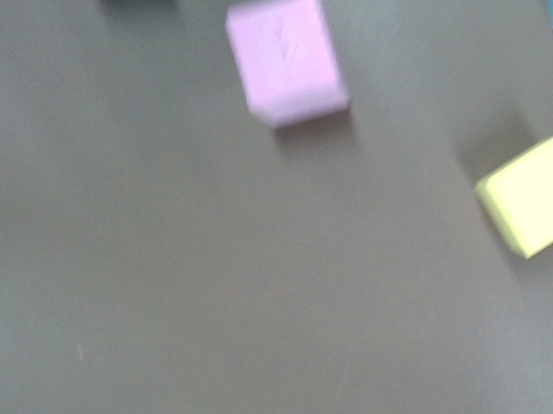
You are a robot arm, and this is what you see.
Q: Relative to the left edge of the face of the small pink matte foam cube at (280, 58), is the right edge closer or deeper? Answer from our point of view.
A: Closer.
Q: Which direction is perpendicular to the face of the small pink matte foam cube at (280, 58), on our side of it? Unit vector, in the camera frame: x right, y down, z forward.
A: (-0.27, -0.02, -0.96)
